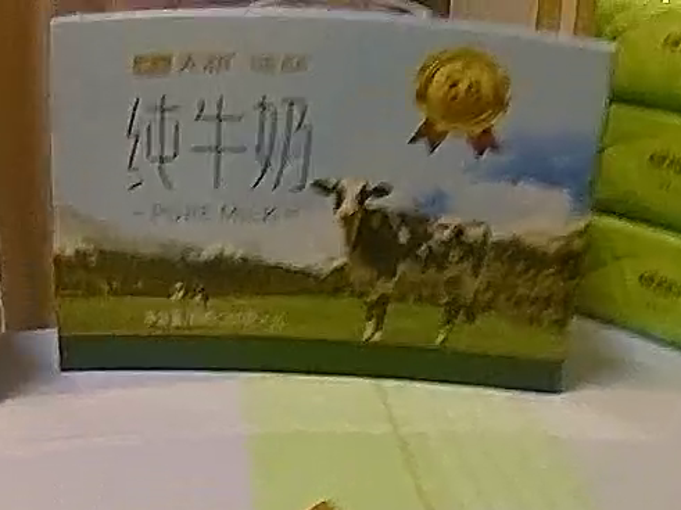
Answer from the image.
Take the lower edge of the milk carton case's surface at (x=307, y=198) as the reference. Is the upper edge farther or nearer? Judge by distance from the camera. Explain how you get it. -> Normal (right, down, forward): x=-0.01, y=0.22, z=-0.98
Result: Nearer
